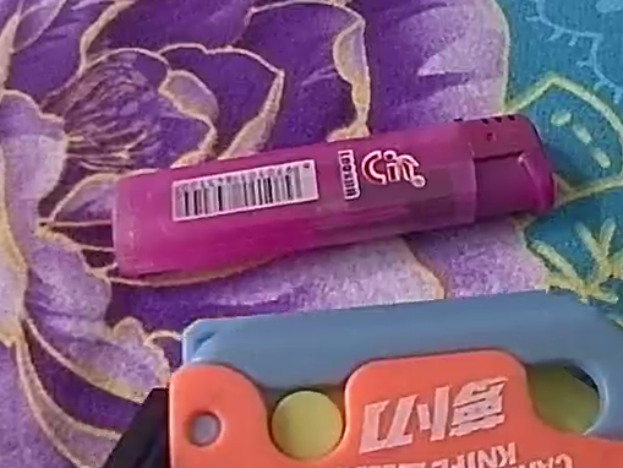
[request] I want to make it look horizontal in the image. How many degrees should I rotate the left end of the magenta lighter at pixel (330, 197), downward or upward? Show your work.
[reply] Ends: left (110, 241); right (551, 155)
Result: turn it up by 11°
